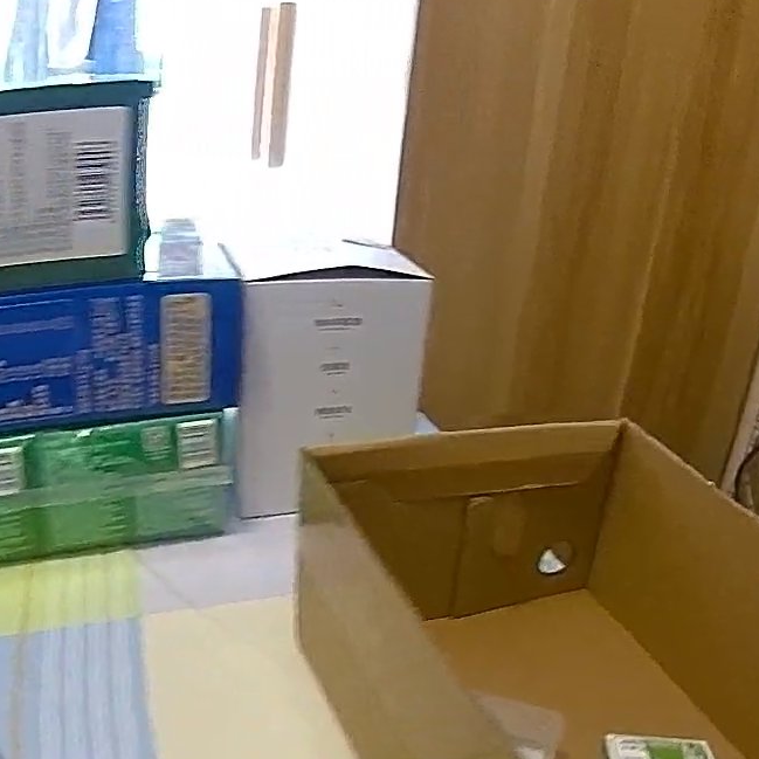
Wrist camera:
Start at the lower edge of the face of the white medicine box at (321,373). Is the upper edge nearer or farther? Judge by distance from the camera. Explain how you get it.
Normal (right, down, forward): [0.37, 0.34, -0.86]
Result: Nearer
